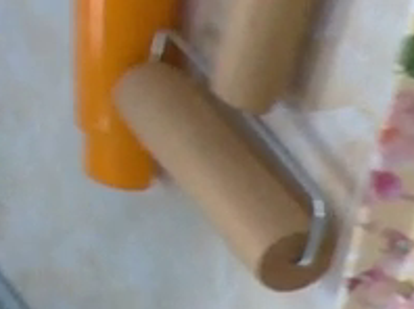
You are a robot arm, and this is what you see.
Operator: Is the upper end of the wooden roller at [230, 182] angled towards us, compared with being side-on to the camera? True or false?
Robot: false
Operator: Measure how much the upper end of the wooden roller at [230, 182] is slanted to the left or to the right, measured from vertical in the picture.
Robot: 39° left
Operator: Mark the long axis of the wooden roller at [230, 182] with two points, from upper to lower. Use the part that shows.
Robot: [136, 66] and [311, 283]
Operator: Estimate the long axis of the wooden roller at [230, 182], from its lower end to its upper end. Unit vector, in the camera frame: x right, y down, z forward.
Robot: (-0.41, -0.58, 0.71)
